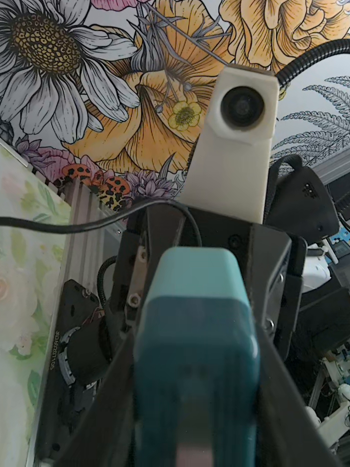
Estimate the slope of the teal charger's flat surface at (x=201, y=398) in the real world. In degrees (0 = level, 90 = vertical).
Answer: 85 degrees.
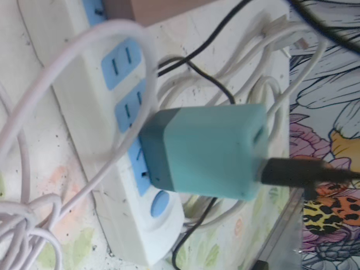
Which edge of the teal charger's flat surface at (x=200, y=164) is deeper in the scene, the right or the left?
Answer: Left.
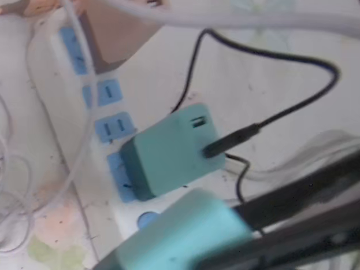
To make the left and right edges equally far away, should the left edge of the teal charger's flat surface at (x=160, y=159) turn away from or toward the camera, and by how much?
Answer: Turn it toward the camera by 34 degrees.
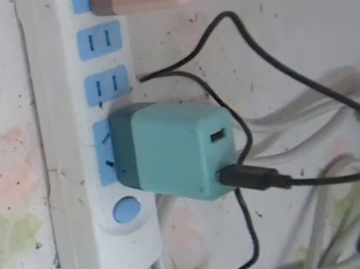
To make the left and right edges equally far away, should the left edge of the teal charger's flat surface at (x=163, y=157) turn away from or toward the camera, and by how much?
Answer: Turn it toward the camera by 33 degrees.
